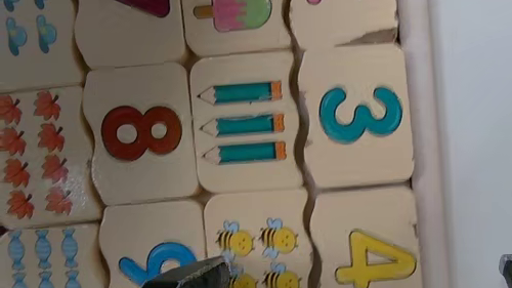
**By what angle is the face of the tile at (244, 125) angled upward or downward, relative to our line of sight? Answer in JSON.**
{"direction": "up", "degrees": 13}

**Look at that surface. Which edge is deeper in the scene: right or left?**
Left

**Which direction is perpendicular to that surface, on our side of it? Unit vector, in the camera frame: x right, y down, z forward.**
[-0.19, -0.19, -0.96]

